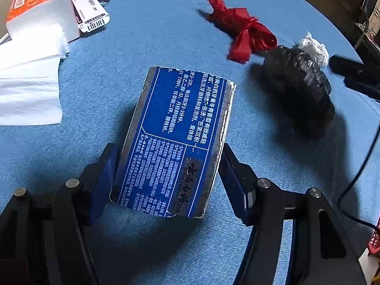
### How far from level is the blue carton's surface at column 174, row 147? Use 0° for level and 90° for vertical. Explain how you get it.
Normal (right, down, forward): x=-0.04, y=-0.20, z=-0.98
Up: x=0.19, y=-0.35, z=-0.92
Result: 16 degrees

